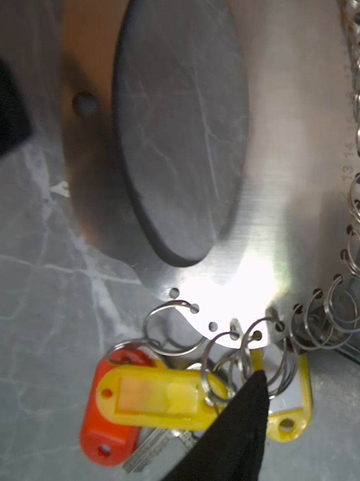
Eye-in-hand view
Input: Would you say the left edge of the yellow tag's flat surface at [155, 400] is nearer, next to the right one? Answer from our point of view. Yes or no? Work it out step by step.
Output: Normal (right, down, forward): (-0.46, 0.04, -0.89)
Result: No
